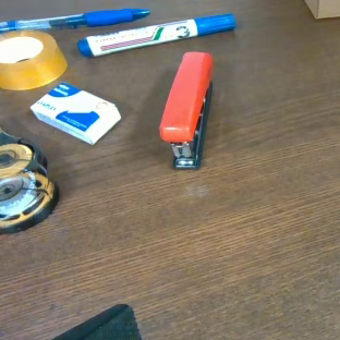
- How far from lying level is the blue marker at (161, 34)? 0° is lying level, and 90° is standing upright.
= 1 degree
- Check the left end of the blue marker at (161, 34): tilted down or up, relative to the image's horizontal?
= Down
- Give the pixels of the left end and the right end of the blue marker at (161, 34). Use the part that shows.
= (78, 48) and (235, 21)
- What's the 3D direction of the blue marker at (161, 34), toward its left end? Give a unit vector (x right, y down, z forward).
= (-0.95, 0.32, -0.01)
